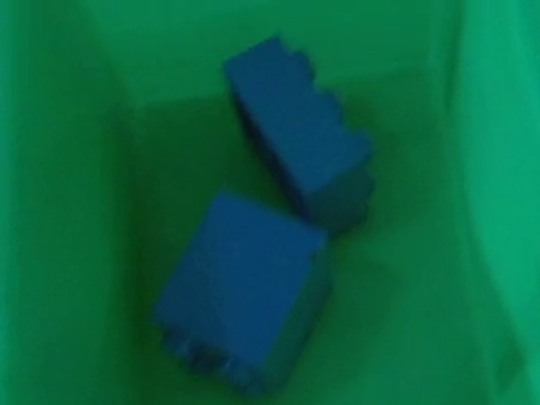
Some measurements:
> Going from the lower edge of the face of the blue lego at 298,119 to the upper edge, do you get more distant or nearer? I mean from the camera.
More distant.
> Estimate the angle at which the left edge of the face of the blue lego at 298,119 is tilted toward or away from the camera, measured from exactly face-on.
Away from the camera by 6°.
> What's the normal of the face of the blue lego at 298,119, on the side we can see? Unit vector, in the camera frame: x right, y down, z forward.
x=-0.13, y=-0.48, z=-0.86
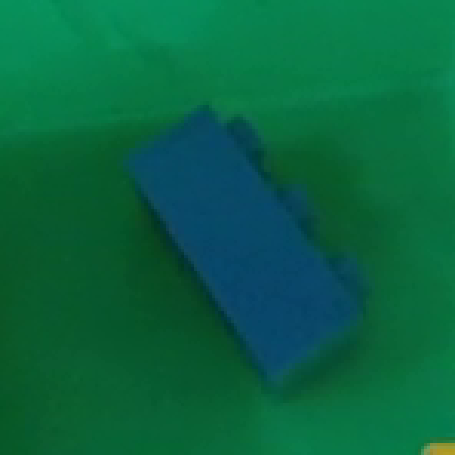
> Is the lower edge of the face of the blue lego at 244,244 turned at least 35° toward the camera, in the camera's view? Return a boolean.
False
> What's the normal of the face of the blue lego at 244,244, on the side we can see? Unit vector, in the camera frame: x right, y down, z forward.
x=-0.05, y=-0.25, z=-0.97
